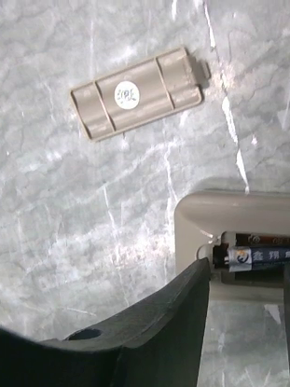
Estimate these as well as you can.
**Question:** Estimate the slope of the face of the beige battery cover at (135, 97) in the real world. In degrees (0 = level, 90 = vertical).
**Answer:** 1 degree.

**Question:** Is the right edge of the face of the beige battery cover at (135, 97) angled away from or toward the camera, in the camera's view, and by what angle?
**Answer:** Toward by 23 degrees.

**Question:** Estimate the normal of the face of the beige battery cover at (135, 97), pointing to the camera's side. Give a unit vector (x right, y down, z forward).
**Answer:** (-0.38, 0.19, -0.91)

